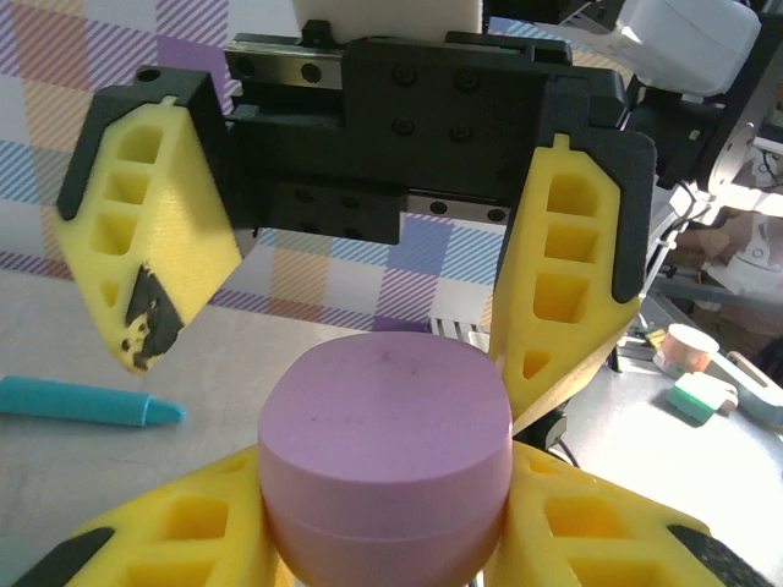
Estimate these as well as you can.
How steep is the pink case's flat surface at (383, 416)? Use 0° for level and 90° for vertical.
13 deg.
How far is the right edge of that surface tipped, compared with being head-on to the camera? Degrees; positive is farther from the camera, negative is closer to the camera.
0
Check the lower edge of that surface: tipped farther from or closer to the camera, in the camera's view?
Closer to the camera.
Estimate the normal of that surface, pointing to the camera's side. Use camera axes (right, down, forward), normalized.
(0.00, -0.92, -0.39)
